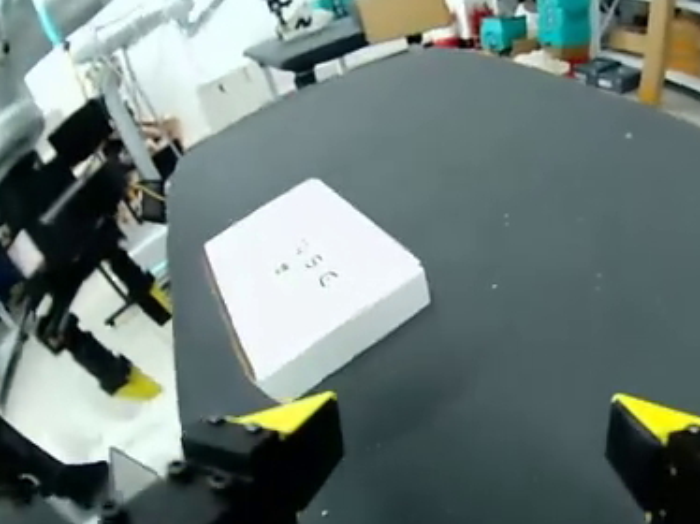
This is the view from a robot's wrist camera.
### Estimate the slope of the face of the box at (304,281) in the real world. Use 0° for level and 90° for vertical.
1°

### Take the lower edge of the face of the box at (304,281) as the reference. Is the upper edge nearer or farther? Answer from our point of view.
farther

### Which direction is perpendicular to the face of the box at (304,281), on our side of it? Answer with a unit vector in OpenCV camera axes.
[-0.31, -0.71, -0.63]

